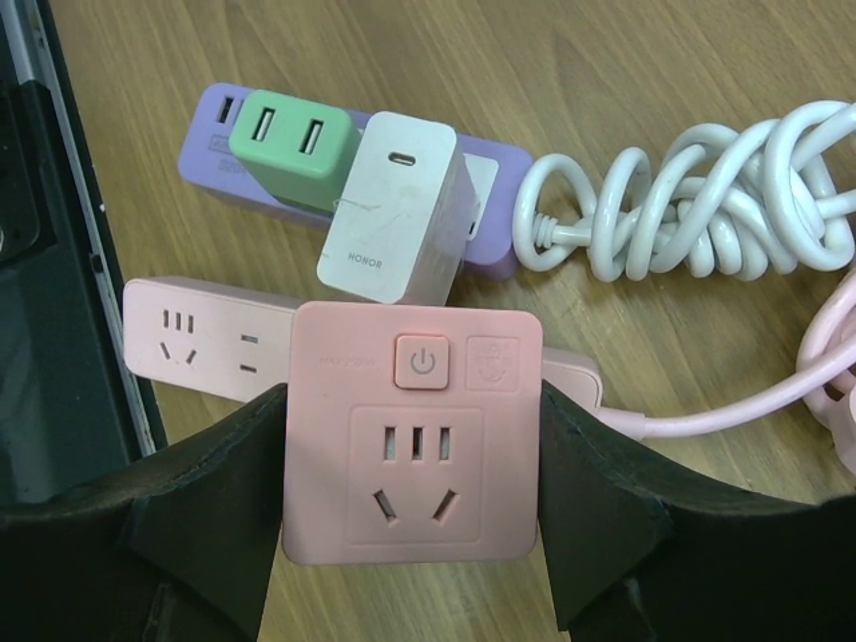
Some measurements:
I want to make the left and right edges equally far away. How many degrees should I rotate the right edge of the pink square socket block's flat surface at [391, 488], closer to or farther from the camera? Turn it closer to the camera by 3°.
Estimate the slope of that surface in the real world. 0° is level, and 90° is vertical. 20°.
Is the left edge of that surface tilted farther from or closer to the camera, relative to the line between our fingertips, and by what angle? Closer by 8°.
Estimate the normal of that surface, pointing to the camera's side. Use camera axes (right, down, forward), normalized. x=0.12, y=-0.12, z=-0.99
